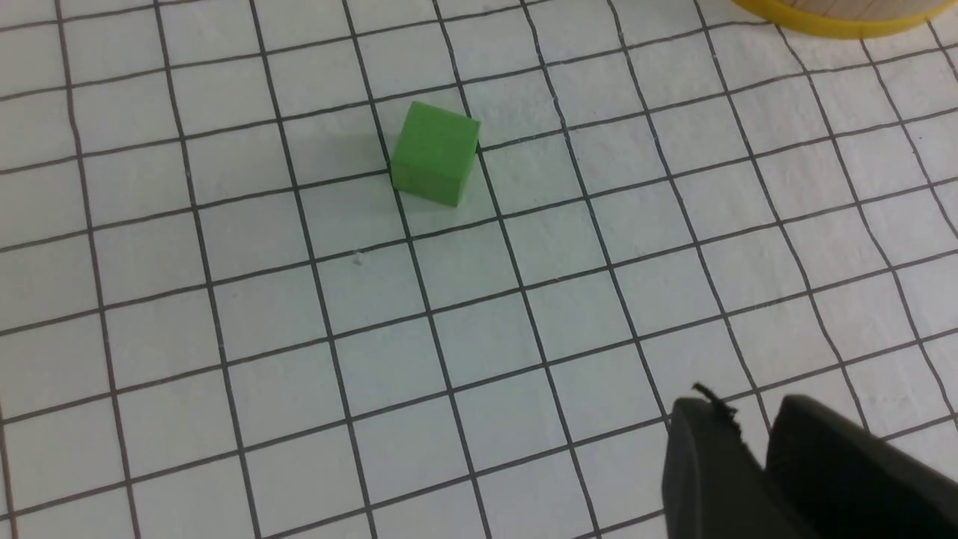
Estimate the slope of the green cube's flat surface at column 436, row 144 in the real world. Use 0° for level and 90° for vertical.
5°
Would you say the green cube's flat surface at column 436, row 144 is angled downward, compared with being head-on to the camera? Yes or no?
no
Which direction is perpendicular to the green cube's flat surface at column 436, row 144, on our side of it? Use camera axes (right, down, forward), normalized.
(0.09, -0.23, -0.97)
